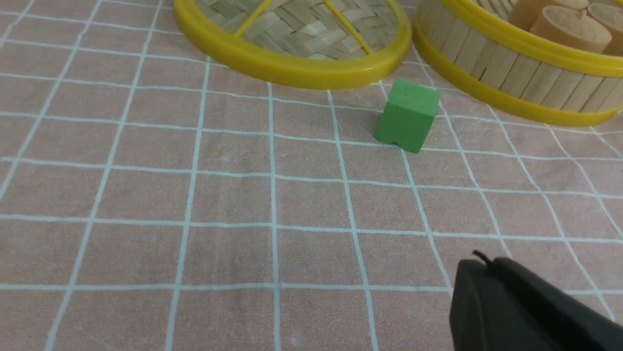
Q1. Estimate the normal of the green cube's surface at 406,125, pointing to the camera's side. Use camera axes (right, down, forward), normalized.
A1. [-0.30, 0.64, -0.71]

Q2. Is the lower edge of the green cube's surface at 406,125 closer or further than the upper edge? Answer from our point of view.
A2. further

